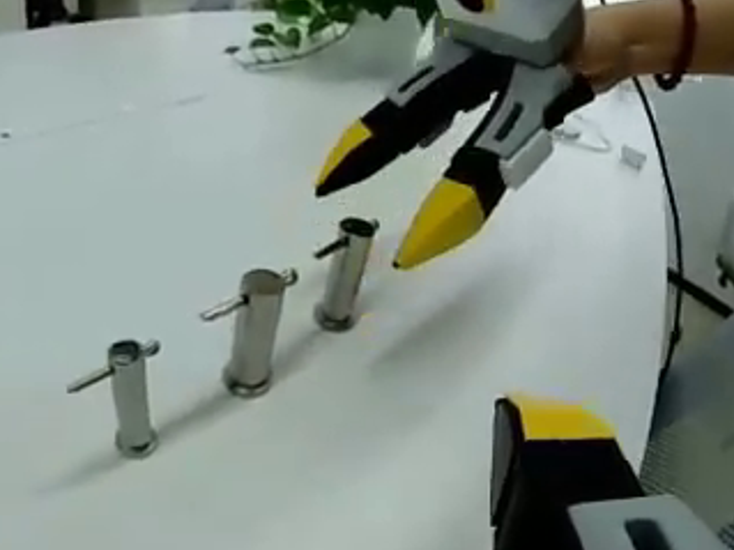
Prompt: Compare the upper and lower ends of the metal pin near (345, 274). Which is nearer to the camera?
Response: Upper

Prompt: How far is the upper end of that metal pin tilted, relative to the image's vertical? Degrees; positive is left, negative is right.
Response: -13

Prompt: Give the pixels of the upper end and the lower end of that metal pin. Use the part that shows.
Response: (358, 217) and (331, 331)

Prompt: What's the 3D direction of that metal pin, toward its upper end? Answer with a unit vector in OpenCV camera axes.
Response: [0.21, -0.82, -0.54]

